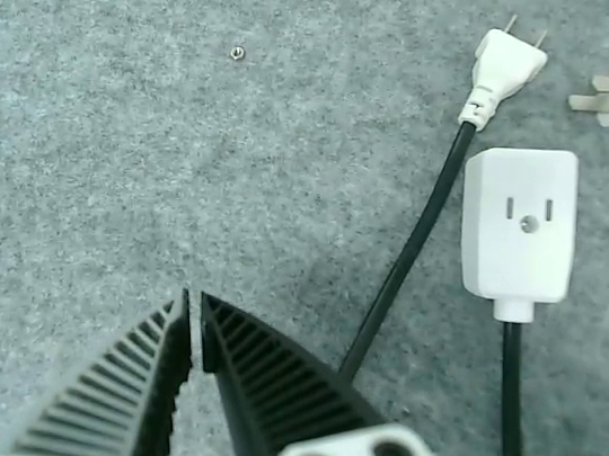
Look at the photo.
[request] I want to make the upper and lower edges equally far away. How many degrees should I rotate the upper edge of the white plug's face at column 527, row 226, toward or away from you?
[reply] 0°
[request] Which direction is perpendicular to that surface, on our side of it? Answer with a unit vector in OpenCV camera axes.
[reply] (0.02, 0.00, -1.00)
